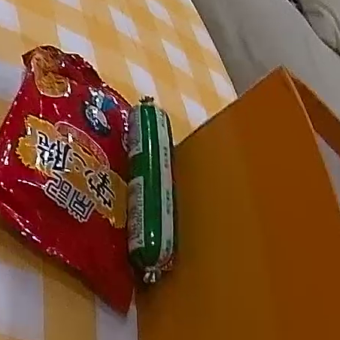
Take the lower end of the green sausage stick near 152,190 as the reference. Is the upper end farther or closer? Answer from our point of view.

Farther

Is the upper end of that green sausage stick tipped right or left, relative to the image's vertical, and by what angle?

1° left

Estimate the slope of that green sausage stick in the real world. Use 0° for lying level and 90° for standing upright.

8°

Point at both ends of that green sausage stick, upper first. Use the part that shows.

147,97 and 151,284

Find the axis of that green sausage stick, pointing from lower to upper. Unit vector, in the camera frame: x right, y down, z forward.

x=-0.02, y=-0.83, z=0.55

